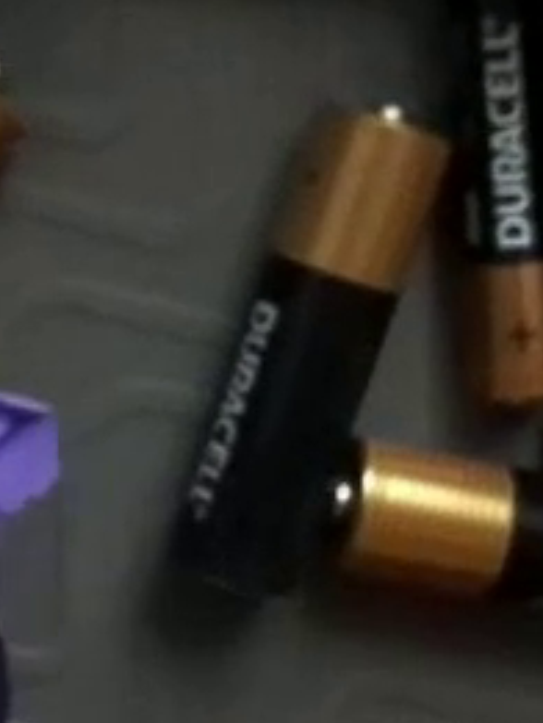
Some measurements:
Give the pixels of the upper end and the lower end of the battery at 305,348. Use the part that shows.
396,108 and 214,587
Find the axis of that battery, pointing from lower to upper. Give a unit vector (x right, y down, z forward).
x=0.35, y=-0.93, z=-0.10
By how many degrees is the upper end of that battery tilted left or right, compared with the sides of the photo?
21° right.
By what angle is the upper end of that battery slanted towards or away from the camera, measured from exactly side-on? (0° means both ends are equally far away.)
5° towards the camera.
